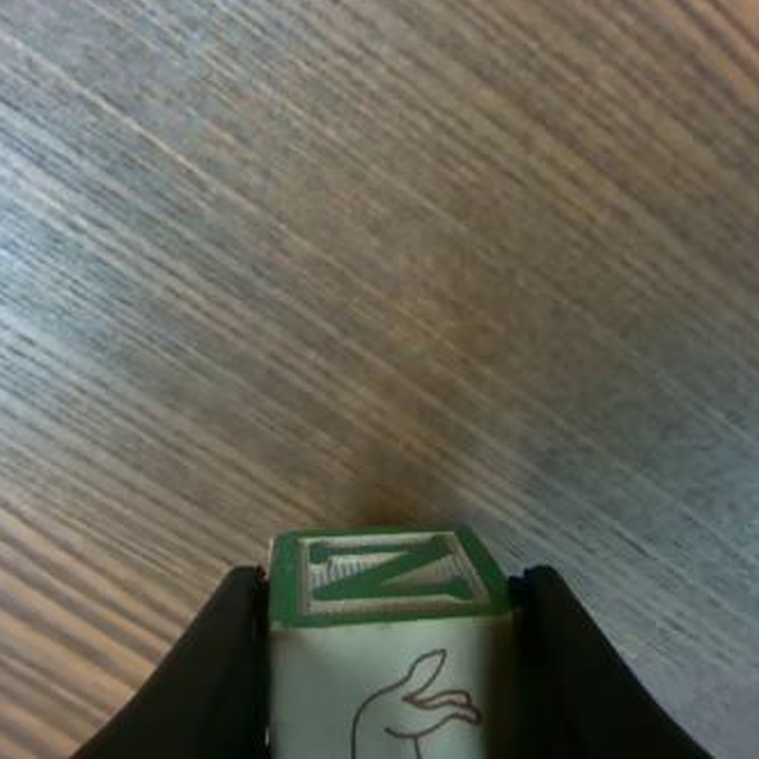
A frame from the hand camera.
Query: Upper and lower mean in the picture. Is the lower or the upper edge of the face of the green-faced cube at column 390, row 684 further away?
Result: lower
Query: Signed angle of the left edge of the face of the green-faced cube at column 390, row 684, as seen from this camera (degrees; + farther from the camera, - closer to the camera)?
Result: -6
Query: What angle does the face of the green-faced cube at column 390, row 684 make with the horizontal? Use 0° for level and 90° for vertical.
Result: 18°
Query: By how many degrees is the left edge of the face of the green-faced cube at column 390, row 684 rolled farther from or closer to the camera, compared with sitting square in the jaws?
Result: closer by 6°
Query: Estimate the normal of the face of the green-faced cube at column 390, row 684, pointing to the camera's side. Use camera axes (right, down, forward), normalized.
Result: (0.07, 0.12, -0.99)
